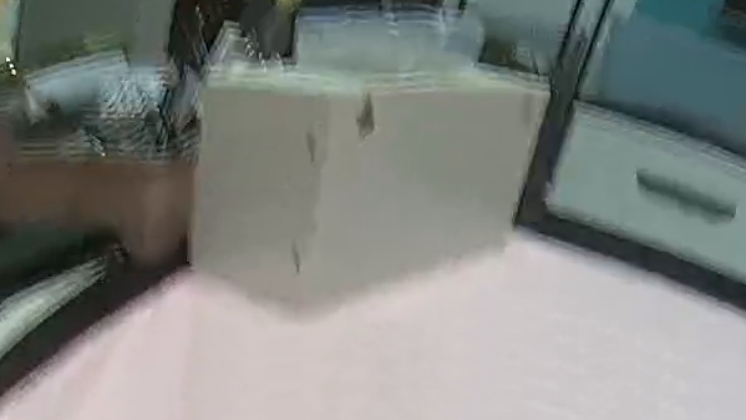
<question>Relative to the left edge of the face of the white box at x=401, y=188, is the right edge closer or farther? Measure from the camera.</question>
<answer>Farther</answer>
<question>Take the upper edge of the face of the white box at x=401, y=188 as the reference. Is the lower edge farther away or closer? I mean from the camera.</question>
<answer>Farther away</answer>
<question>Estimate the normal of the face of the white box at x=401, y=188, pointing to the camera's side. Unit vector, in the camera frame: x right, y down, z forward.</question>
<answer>(0.74, 0.29, -0.61)</answer>
